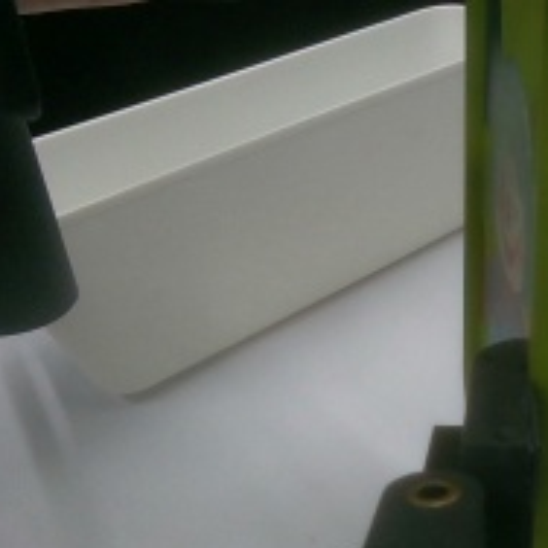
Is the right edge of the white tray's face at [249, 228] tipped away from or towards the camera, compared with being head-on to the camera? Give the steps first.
Normal (right, down, forward): [0.36, 0.42, -0.83]
Result: away from the camera

